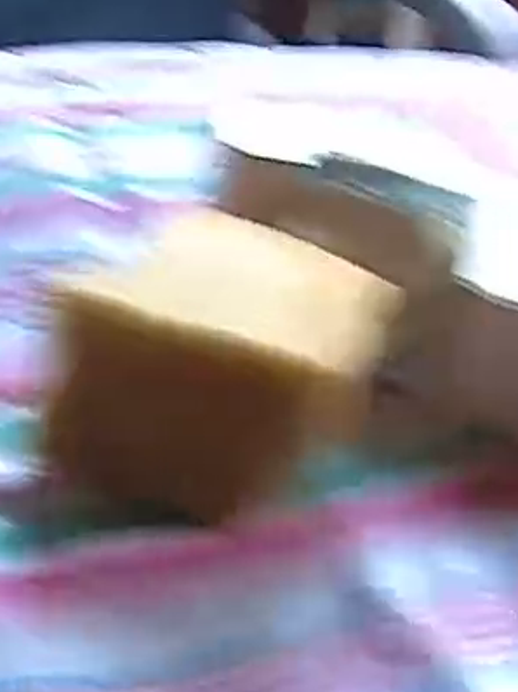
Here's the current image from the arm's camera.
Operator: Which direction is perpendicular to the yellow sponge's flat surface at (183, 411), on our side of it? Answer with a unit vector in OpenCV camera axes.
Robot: (-0.12, 0.44, -0.89)
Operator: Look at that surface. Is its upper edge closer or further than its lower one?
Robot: Closer.
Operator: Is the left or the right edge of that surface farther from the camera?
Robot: The left edge.
